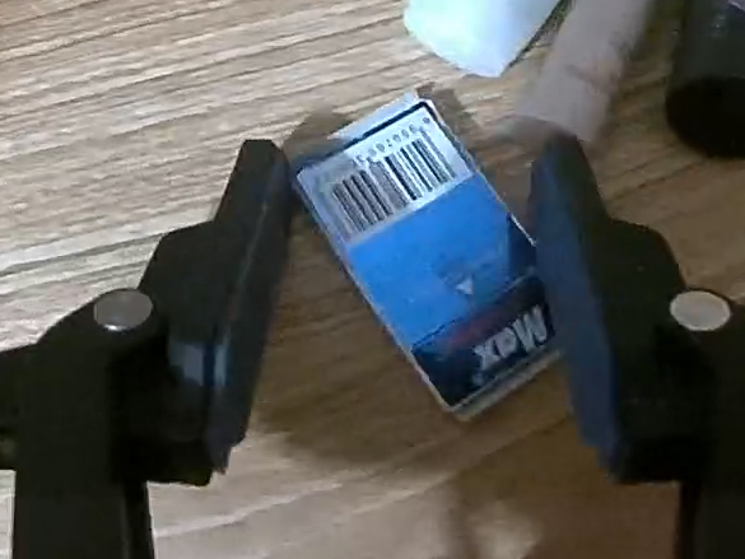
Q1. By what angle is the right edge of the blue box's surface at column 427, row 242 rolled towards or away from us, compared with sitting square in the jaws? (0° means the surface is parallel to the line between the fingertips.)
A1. 1° away from us.

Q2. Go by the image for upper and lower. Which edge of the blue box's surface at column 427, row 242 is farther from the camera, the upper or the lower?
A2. The upper edge.

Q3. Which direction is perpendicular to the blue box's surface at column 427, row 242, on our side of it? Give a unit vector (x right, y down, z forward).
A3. [-0.02, -0.19, -0.98]

